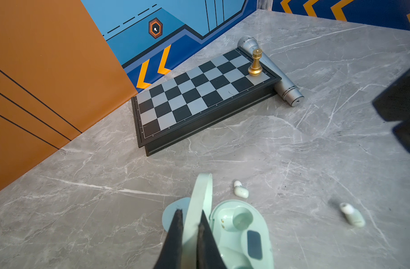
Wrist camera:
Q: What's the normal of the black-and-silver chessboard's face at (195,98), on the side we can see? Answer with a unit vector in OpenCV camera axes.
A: [-0.16, -0.55, -0.82]
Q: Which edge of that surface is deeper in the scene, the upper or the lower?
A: upper
